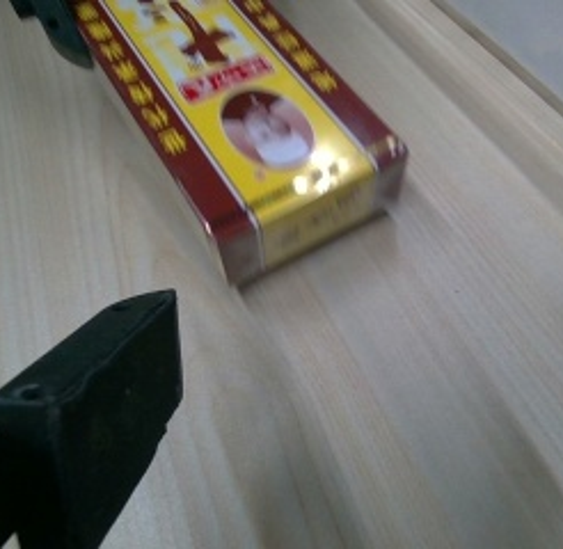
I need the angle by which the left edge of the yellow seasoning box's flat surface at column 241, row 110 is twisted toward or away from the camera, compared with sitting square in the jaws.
toward by 4 degrees
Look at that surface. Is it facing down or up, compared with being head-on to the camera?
up
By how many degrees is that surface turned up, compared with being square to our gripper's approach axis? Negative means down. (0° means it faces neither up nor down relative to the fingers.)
45
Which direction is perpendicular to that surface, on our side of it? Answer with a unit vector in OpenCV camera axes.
[-0.04, -0.45, -0.89]
